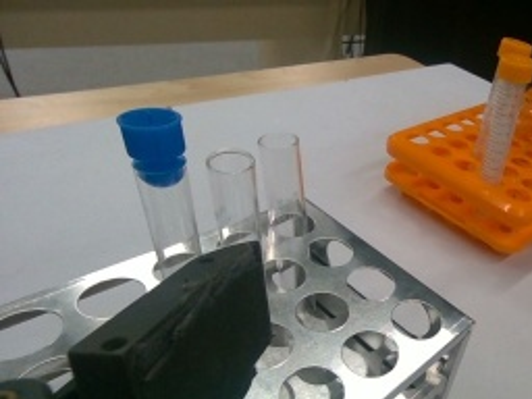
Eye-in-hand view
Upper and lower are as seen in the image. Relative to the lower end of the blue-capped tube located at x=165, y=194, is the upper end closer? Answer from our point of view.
Yes.

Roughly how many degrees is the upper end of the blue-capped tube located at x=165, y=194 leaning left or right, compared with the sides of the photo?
Left by 13 degrees.

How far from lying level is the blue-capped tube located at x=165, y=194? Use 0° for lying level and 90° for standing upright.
88 degrees.

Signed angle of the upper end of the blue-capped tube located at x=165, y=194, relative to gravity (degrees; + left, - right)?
1

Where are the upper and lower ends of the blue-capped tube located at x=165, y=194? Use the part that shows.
x=145, y=108 and x=184, y=273

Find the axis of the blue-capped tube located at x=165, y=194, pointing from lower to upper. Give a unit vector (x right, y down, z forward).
(-0.03, -0.80, -0.60)

